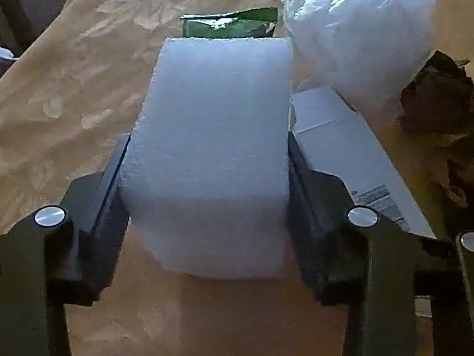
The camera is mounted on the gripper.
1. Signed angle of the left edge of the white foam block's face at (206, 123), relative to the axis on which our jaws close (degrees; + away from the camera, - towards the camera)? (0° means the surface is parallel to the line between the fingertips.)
8
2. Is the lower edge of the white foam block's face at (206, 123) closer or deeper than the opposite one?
closer
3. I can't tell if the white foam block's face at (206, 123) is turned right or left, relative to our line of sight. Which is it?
left
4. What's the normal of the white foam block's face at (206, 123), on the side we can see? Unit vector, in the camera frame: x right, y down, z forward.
x=-0.07, y=-0.47, z=-0.88
